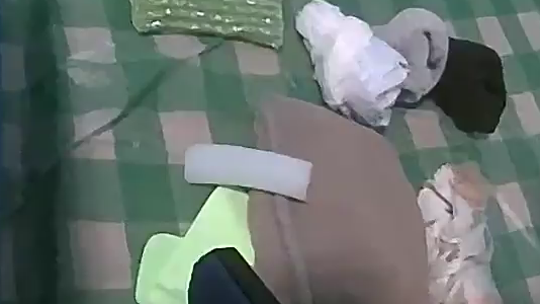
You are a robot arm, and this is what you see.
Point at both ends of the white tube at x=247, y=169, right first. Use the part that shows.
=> x=310, y=179 and x=183, y=159
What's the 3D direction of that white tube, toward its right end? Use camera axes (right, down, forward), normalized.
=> [0.98, 0.15, -0.15]
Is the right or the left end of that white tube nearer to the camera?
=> the right end
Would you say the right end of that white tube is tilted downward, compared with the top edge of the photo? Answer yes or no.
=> yes
